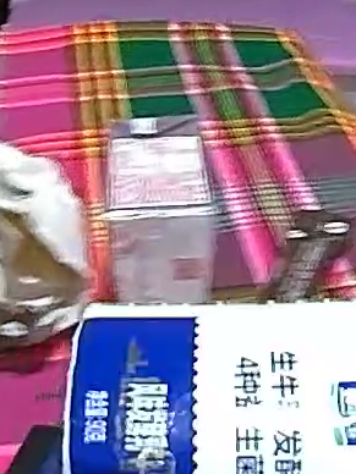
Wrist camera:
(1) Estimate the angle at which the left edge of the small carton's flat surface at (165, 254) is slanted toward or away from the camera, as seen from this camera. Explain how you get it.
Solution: Normal (right, down, forward): x=0.07, y=0.56, z=-0.83
Result: 4 degrees toward
